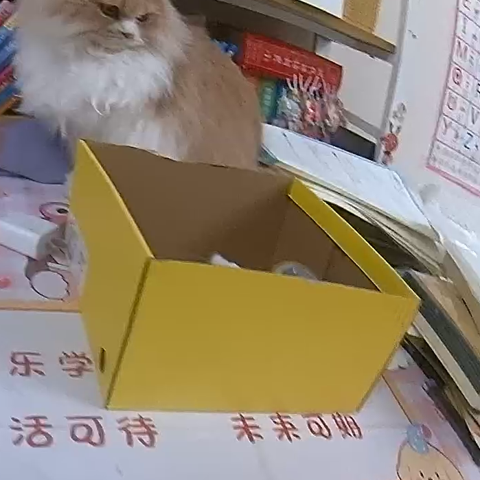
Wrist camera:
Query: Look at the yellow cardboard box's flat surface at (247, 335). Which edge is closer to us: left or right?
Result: left
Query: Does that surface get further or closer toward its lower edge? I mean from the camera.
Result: further
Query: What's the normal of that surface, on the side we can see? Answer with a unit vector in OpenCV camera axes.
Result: [0.40, 0.50, -0.77]
